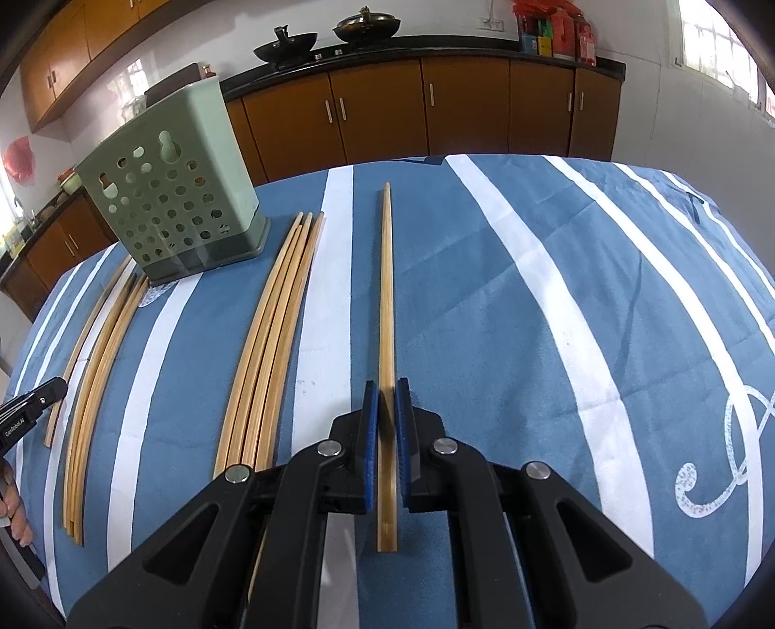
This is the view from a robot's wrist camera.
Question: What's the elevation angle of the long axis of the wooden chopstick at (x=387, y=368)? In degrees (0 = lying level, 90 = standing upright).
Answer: 2 deg

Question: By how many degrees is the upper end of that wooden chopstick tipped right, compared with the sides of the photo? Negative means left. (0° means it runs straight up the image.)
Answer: 0

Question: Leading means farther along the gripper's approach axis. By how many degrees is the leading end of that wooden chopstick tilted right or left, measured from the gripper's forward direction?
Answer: 0 deg

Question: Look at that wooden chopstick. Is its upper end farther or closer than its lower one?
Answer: farther

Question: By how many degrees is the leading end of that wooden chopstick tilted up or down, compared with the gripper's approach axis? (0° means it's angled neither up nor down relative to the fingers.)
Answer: up by 37 deg

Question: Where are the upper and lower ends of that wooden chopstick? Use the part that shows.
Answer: (x=387, y=183) and (x=387, y=551)

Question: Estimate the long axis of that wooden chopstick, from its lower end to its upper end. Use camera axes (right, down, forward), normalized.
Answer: x=0.00, y=-0.78, z=0.62

